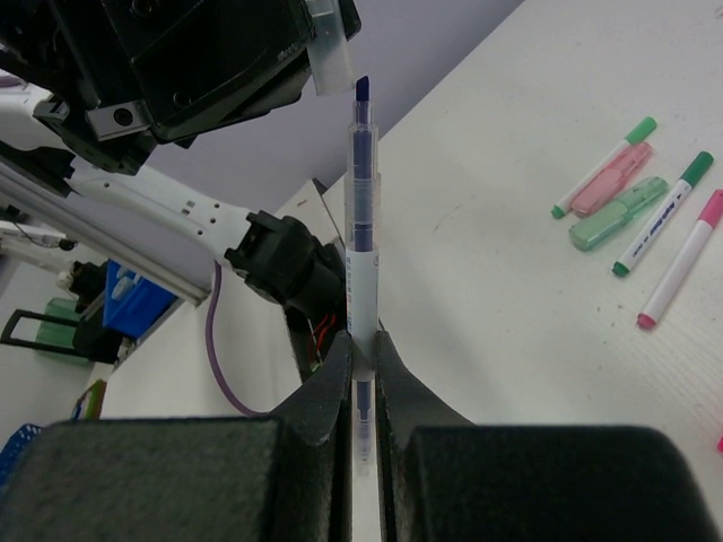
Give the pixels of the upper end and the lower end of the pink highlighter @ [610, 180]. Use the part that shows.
[647, 144] and [577, 214]

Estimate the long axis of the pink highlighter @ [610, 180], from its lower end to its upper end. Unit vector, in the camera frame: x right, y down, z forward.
x=0.70, y=-0.72, z=-0.05

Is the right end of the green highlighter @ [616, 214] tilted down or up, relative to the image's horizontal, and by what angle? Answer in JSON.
{"direction": "up", "degrees": 36}

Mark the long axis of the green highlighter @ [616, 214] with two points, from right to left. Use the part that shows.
[663, 180] and [574, 245]

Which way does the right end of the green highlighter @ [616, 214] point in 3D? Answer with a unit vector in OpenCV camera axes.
x=0.76, y=-0.61, z=-0.23

